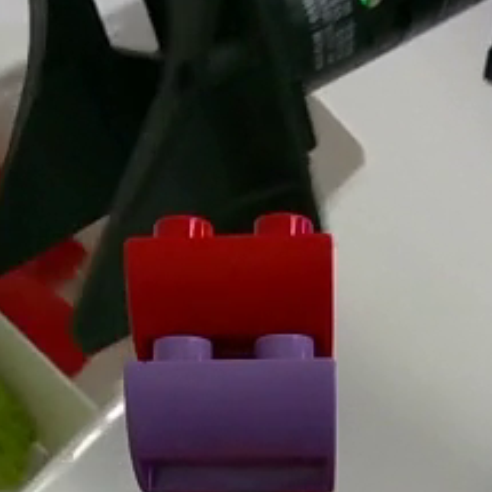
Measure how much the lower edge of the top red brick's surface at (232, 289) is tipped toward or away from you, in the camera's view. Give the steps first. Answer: Normal (right, down, forward): x=-0.08, y=0.09, z=-0.99
Result: Away by 8 degrees
